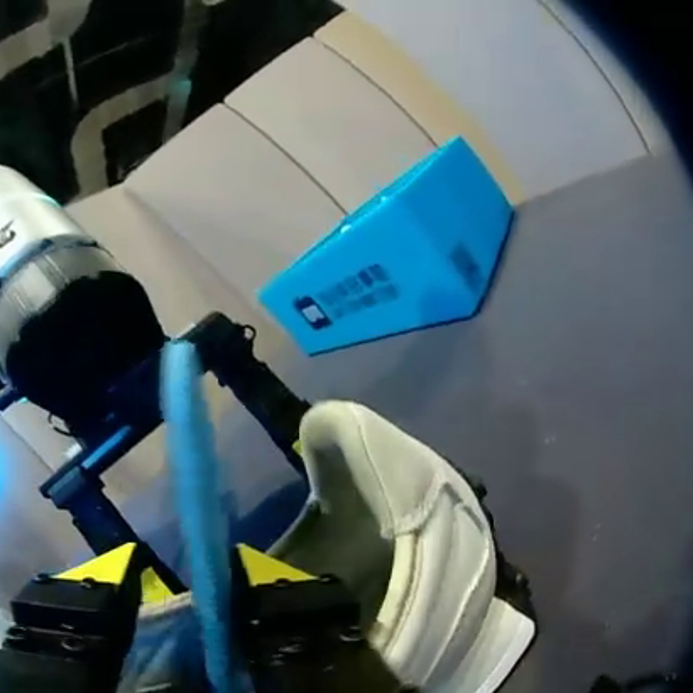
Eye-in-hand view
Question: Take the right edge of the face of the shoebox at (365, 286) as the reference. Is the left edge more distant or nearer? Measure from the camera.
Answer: more distant

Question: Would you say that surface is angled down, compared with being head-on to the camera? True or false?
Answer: true

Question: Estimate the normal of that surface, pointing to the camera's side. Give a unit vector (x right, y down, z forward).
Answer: x=-0.56, y=0.62, z=-0.54

